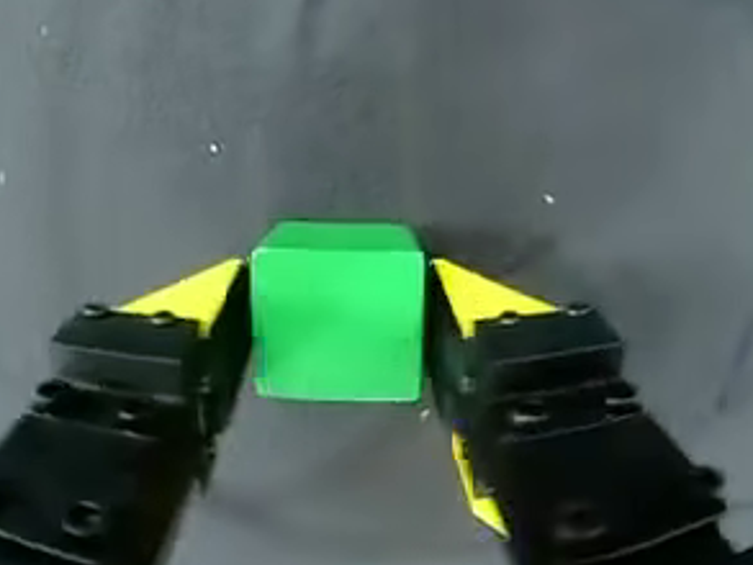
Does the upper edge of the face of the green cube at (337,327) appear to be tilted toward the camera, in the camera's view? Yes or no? Yes
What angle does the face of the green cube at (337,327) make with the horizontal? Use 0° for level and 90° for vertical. 3°
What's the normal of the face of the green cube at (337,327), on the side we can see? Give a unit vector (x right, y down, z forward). (-0.02, 0.30, -0.96)
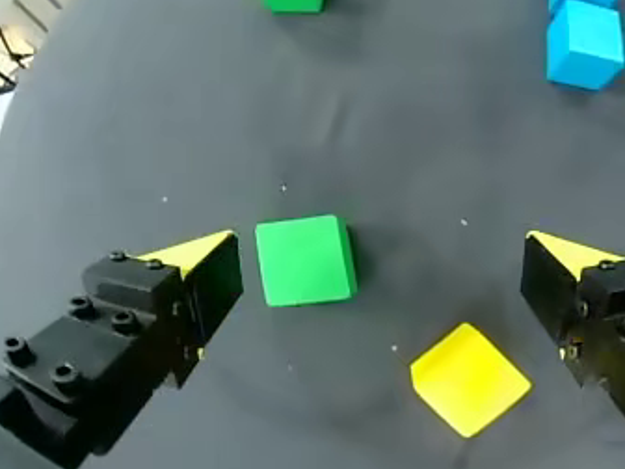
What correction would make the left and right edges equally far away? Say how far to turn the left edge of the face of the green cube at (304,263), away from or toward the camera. Turn it toward the camera by 13°
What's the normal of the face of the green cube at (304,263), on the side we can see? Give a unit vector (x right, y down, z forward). (-0.21, -0.07, -0.98)
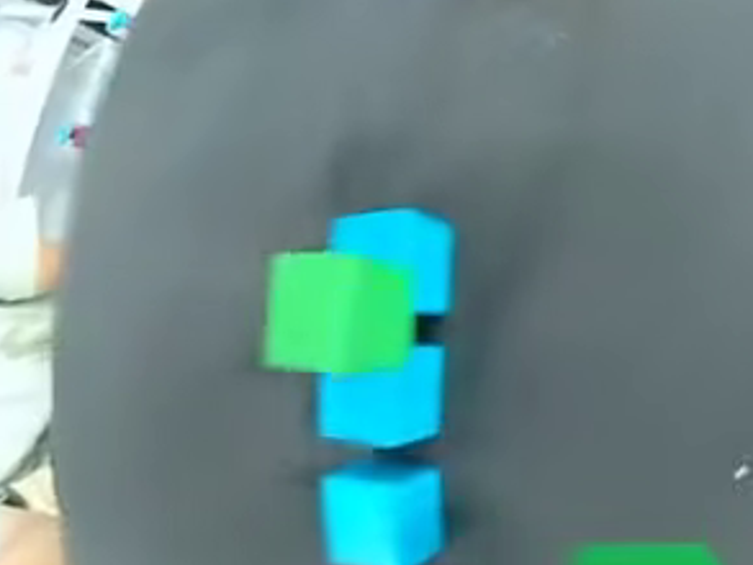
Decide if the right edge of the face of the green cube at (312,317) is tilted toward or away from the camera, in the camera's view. Toward the camera
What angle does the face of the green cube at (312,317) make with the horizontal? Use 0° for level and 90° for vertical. 1°
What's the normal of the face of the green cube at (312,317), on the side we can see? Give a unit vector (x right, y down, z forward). (-0.54, -0.13, -0.83)
